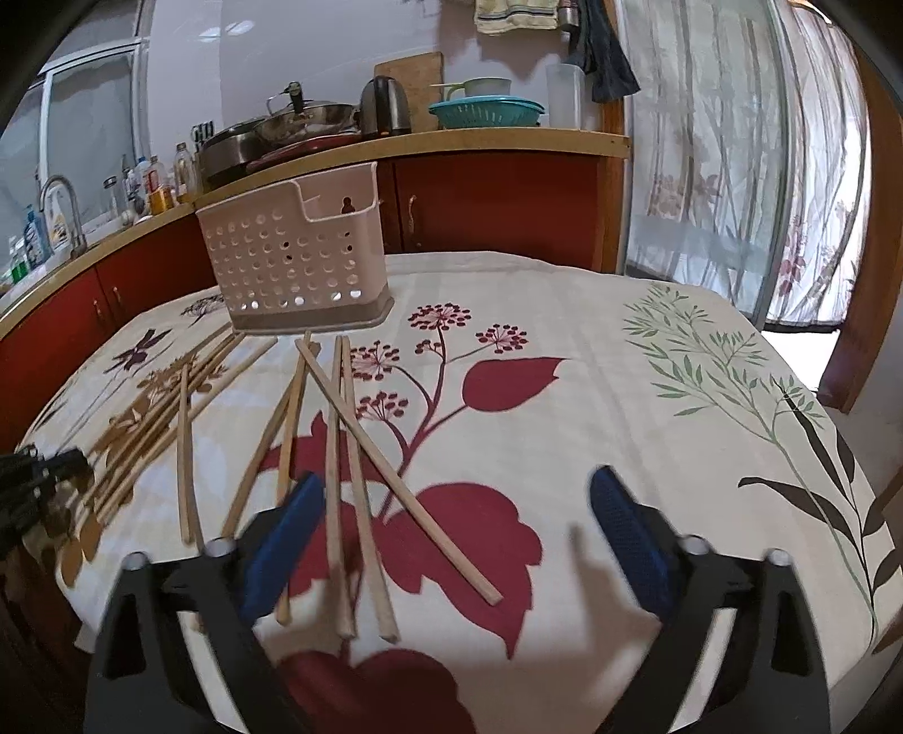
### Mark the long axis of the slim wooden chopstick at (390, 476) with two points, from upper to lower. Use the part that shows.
(297, 339) and (497, 602)

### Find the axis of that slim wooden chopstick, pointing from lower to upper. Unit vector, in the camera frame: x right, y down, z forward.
x=-0.59, y=-0.45, z=0.67

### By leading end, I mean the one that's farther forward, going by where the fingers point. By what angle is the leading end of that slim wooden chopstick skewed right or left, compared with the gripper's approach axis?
left by 39°

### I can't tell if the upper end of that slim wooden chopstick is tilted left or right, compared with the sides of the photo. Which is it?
left

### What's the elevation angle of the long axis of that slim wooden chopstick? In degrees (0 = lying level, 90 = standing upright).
1°

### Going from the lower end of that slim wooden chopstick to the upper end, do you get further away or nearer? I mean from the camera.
further away

